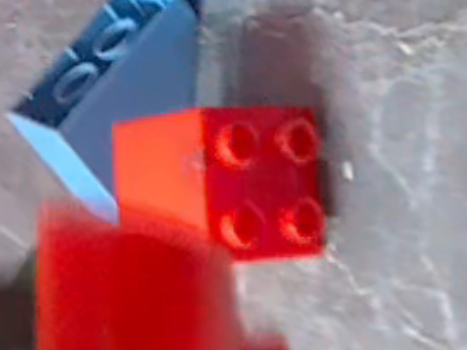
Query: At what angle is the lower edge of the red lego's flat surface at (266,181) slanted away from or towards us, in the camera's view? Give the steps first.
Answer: Normal (right, down, forward): [0.51, -0.05, -0.86]
Result: towards by 3 deg
